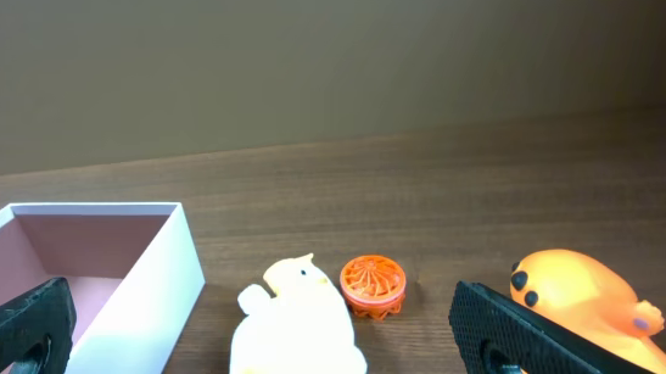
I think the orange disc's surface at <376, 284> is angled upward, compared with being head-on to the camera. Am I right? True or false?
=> true
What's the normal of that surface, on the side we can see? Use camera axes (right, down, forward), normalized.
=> [-0.08, -0.80, -0.59]
